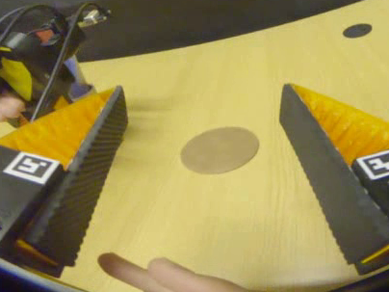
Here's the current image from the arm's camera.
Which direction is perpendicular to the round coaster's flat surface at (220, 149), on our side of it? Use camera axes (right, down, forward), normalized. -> (-0.34, -0.68, -0.65)
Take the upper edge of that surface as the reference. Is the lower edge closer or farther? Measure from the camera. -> closer
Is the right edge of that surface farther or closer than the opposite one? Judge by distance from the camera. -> closer
